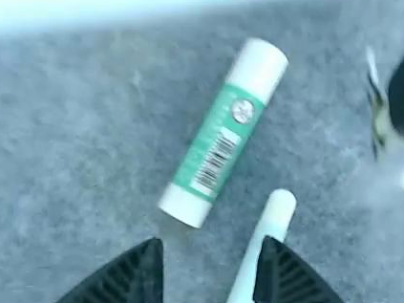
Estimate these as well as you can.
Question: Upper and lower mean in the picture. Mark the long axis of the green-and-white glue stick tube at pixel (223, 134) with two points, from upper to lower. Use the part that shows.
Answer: (273, 45) and (176, 218)

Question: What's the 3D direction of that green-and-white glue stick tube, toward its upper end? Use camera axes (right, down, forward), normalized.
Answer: x=0.49, y=-0.87, z=0.06

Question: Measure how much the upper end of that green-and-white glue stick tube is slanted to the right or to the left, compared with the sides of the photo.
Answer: 29 degrees to the right

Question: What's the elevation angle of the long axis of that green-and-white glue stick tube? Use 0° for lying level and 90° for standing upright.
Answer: 0 degrees

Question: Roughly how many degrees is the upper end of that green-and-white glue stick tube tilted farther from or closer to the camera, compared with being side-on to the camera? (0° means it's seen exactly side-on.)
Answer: 7 degrees farther from the camera

